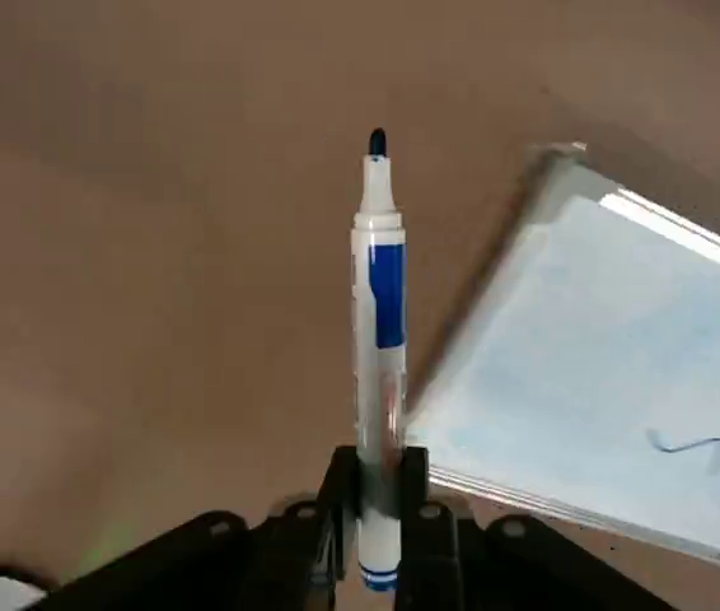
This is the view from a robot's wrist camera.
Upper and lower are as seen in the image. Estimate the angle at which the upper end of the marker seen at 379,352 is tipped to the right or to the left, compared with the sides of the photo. 0 degrees
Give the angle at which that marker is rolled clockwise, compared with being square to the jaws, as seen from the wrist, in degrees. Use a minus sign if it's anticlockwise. 1
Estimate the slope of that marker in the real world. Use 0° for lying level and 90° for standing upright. 18 degrees
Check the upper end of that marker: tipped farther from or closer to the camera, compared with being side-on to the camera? closer
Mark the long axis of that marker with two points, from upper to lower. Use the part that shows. 378,129 and 379,590
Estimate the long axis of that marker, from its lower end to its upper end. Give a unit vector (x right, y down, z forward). [-0.01, -0.98, -0.19]
